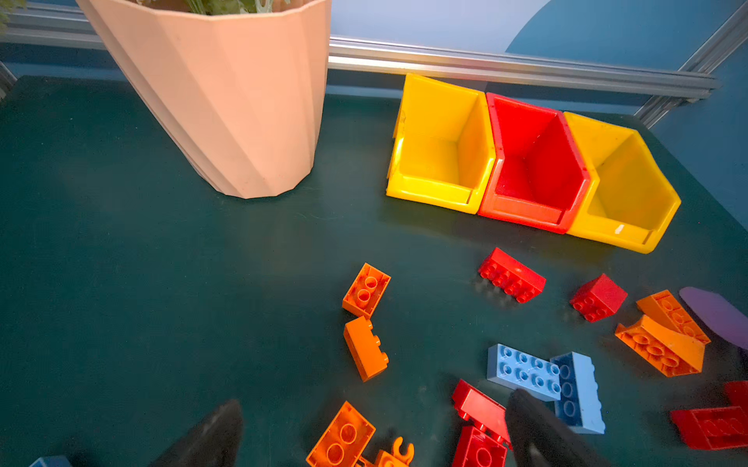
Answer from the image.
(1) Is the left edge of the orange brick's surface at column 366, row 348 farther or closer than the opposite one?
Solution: closer
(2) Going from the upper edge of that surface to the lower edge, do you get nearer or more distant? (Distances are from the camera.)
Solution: nearer
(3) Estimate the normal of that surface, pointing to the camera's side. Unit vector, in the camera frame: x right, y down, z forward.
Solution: (0.16, -0.57, -0.81)
